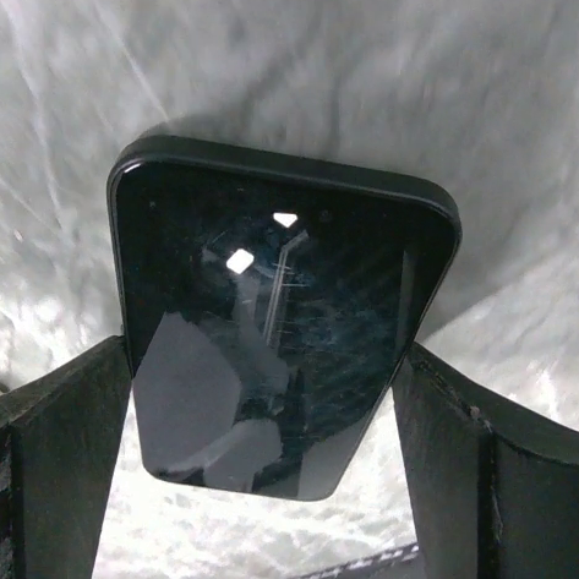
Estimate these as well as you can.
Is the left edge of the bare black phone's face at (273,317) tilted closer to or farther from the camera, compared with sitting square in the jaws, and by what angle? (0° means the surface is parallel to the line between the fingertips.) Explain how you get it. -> Normal (right, down, forward): x=-0.06, y=0.70, z=-0.72
Line between the fingertips: x=1.00, y=0.00, z=0.00
Result: Farther by 3°.
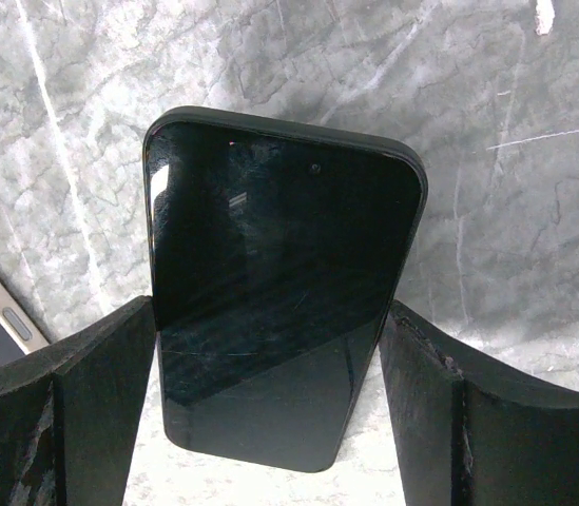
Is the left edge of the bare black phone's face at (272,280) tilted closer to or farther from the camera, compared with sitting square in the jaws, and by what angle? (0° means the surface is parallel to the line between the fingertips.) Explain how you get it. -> Normal (right, down, forward): x=-0.13, y=0.58, z=-0.81
Line between the fingertips: x=1.00, y=0.00, z=-0.01
Result: Farther by 7°.
